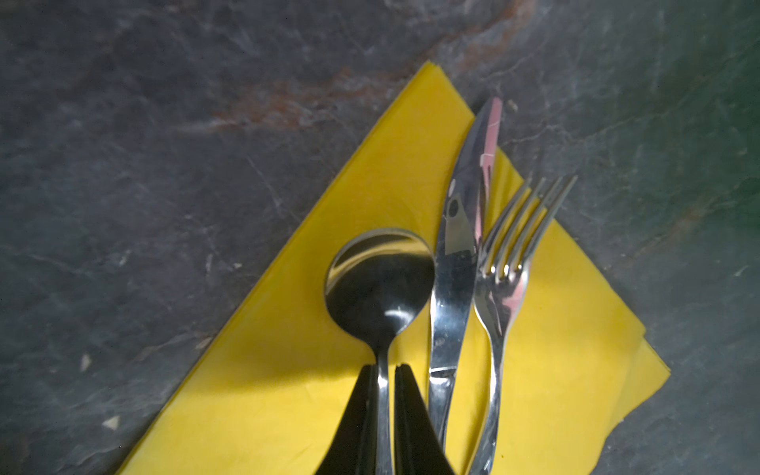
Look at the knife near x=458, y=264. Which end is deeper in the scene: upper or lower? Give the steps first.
Ends: lower x=429, y=443; upper x=484, y=97
Axis, upper to lower (right, down, forward): x=-0.06, y=0.94, z=0.33
Result: The lower end
